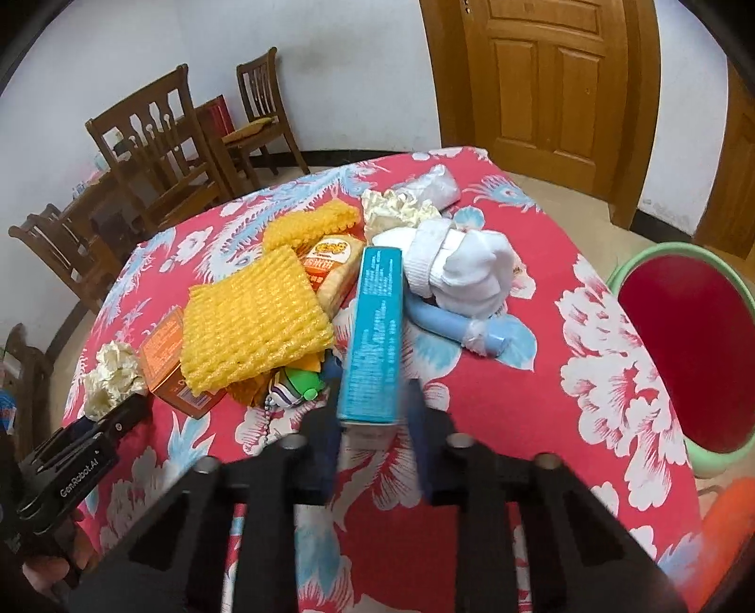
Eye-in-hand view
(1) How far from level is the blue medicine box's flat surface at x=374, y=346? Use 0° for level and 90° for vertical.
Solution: 11°.
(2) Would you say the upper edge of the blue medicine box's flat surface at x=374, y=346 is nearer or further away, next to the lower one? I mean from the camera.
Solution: Further away.
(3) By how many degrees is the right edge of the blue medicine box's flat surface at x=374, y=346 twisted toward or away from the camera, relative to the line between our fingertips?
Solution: 0°.
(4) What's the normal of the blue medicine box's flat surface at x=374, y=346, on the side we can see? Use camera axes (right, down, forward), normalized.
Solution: x=0.01, y=-0.62, z=-0.78
